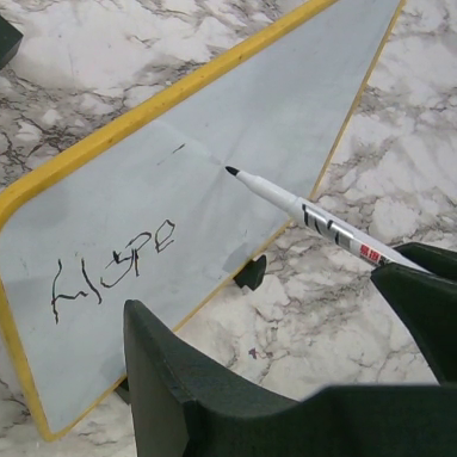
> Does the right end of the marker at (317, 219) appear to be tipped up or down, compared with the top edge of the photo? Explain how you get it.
Ends: right (424, 279); left (225, 167)
Result: down
